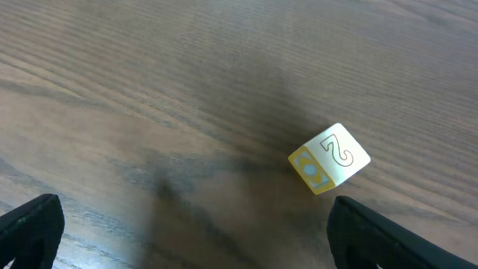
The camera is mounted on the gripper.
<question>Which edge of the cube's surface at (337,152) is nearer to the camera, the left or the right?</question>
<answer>The left edge.</answer>
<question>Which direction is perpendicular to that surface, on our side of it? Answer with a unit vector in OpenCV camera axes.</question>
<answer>[0.13, -0.32, -0.94]</answer>
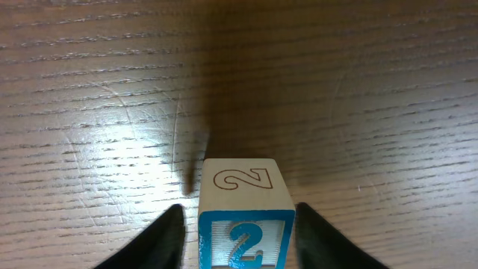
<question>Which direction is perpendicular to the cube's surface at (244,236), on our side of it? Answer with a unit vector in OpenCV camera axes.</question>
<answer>[0.08, 0.44, -0.89]</answer>
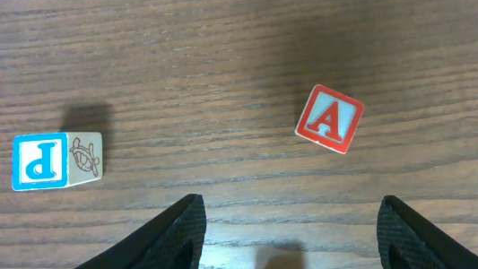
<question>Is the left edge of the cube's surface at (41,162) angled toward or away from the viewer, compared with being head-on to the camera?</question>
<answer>Away from the viewer.</answer>
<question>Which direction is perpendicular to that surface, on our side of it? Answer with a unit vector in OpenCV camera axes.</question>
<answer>[-0.15, 0.00, -0.99]</answer>
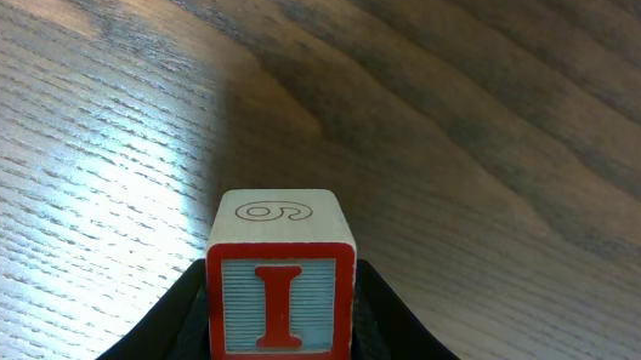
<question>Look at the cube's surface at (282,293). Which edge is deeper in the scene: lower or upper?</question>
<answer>The lower edge.</answer>
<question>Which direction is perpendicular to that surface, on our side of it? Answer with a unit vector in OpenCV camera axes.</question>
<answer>[0.13, 0.19, -0.97]</answer>
